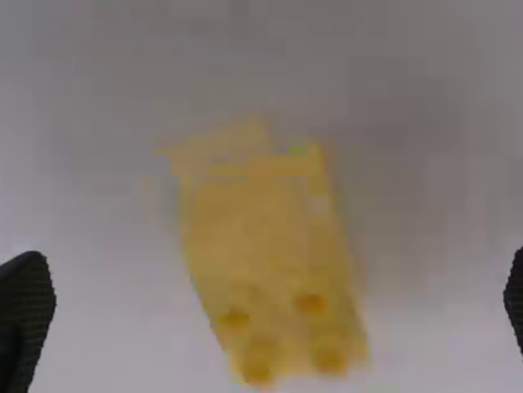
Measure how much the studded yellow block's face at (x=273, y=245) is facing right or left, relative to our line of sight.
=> 5 degrees left
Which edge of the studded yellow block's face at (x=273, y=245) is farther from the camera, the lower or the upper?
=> the lower edge
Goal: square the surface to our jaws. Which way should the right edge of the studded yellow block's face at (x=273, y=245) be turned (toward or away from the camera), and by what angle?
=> turn it 3 degrees away from the camera
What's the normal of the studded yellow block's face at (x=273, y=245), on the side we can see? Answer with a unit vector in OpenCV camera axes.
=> x=-0.09, y=0.54, z=-0.84
